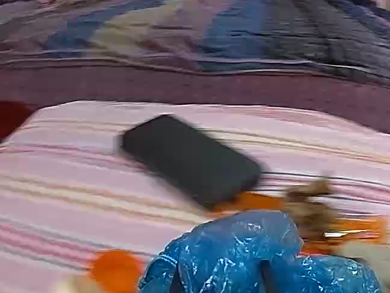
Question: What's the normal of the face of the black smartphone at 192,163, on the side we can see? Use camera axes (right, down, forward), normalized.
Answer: [-0.03, -0.80, -0.60]

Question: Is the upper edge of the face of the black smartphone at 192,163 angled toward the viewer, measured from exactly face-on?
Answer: no

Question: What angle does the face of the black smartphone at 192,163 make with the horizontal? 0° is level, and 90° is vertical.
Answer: 8°

